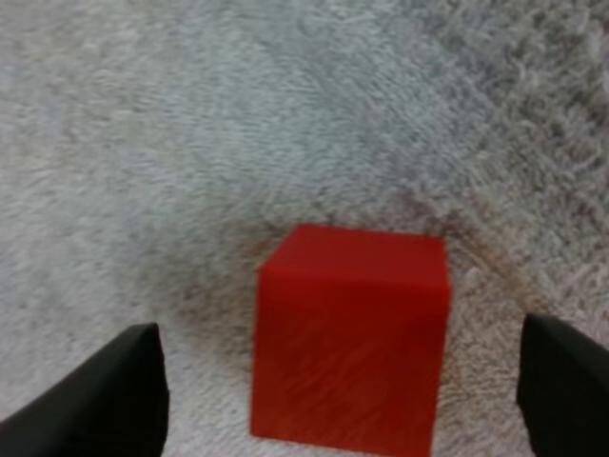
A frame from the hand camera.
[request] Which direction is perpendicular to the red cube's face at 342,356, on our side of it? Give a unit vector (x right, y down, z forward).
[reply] (-0.19, 0.21, -0.96)
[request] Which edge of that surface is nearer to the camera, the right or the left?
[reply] the right edge
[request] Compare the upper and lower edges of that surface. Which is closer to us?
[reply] the upper edge
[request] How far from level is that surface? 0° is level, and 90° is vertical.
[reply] 2°
